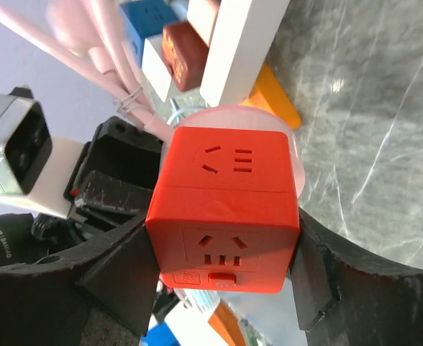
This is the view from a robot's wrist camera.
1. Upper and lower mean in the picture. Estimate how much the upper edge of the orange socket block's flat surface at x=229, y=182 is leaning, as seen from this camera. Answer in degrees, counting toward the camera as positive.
-42
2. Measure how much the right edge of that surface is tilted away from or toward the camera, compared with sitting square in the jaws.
2 deg away
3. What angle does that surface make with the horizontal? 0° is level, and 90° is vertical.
89 deg
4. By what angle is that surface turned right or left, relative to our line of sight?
0 deg
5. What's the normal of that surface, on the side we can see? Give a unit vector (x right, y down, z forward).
[-0.04, -0.69, -0.72]
